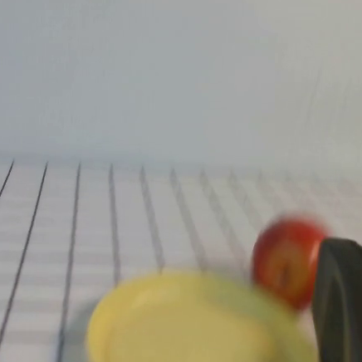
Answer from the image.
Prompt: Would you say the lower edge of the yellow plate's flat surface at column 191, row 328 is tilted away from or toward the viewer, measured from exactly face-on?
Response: toward

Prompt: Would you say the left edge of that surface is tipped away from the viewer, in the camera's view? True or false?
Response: false

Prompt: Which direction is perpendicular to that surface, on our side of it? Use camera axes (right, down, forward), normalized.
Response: [0.14, -0.91, -0.39]

